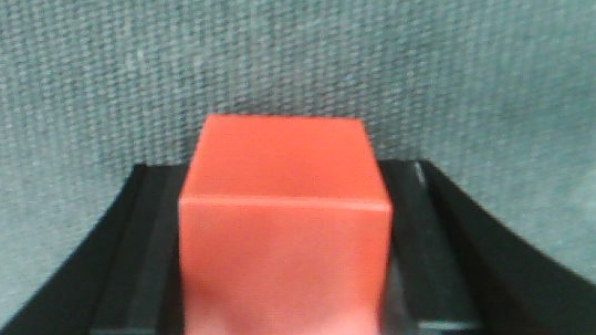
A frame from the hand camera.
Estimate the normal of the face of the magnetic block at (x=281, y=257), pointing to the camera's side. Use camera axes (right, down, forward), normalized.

(0.06, 0.47, -0.88)

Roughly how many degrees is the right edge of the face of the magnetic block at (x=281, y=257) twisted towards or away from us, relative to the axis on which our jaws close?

away from us by 1°

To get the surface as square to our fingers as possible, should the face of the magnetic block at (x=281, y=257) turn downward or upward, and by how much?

turn it downward by 5°

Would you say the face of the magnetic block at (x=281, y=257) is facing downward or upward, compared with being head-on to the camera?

downward

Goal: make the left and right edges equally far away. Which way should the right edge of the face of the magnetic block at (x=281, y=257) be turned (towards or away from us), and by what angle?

turn it towards us by 2°

